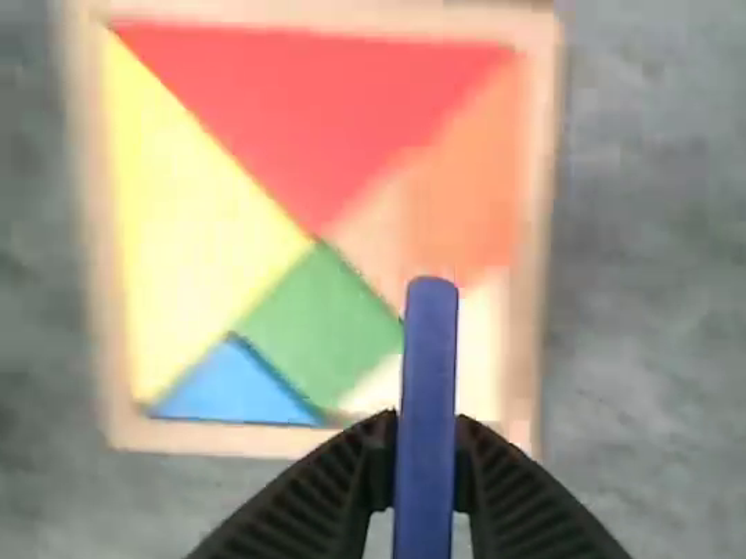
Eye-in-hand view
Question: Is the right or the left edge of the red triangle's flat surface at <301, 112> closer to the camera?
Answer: The right edge.

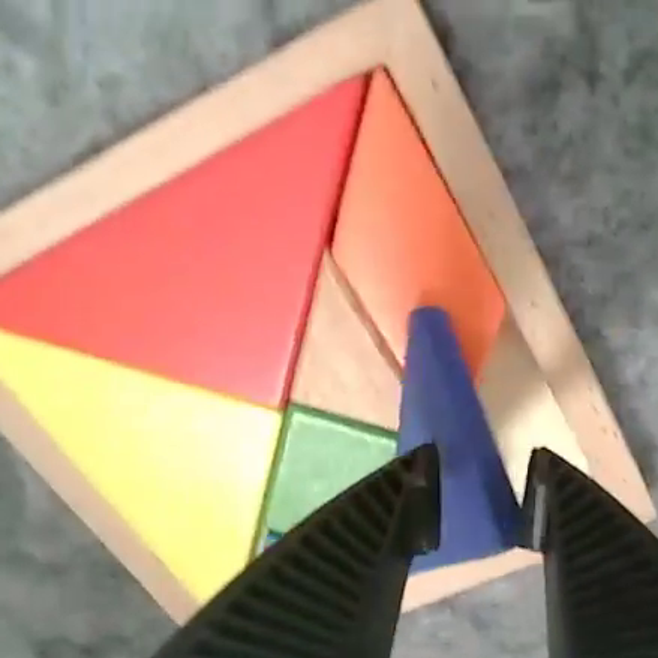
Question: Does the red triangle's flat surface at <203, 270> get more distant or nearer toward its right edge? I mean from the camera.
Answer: Nearer.

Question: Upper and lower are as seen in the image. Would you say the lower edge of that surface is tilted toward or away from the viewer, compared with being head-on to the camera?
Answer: Away from the viewer.

